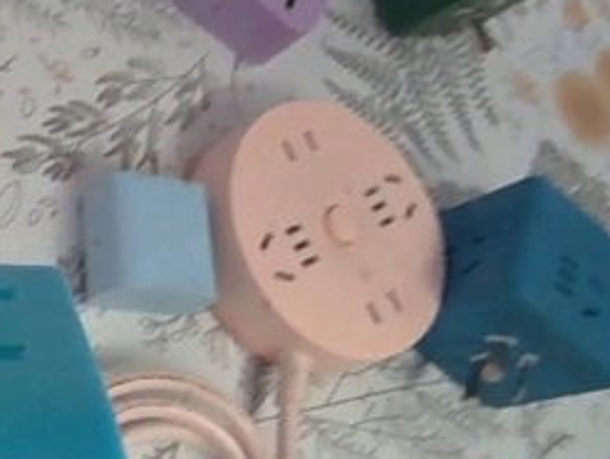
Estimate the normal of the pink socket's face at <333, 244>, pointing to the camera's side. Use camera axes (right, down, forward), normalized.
(0.64, -0.29, -0.71)
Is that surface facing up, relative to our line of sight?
Yes
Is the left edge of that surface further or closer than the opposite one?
Closer
